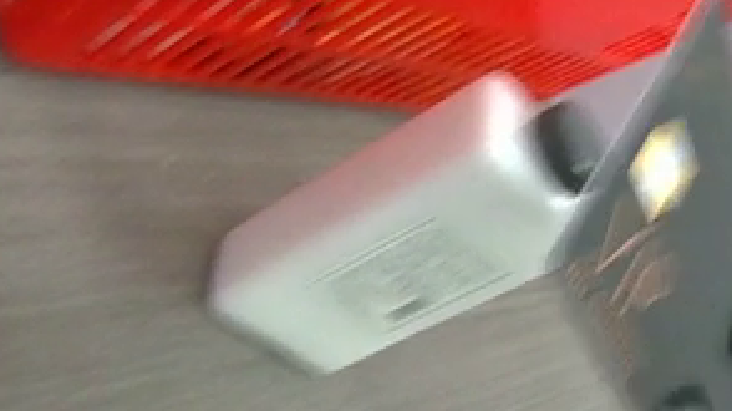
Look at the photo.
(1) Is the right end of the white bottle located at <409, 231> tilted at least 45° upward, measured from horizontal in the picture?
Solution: no
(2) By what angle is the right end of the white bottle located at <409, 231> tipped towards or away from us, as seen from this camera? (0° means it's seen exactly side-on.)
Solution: towards us by 32°
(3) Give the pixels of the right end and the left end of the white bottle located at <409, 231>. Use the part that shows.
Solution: <591, 130> and <224, 334>
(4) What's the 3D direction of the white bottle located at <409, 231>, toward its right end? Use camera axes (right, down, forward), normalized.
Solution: x=0.73, y=-0.43, z=-0.53
